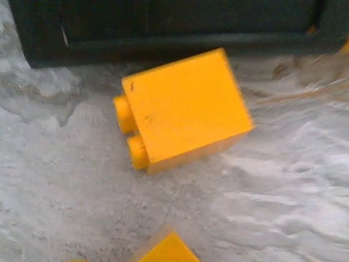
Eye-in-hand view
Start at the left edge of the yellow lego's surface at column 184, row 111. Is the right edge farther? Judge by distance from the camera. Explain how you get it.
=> Normal (right, down, forward): (0.10, -0.26, -0.96)
Result: Yes
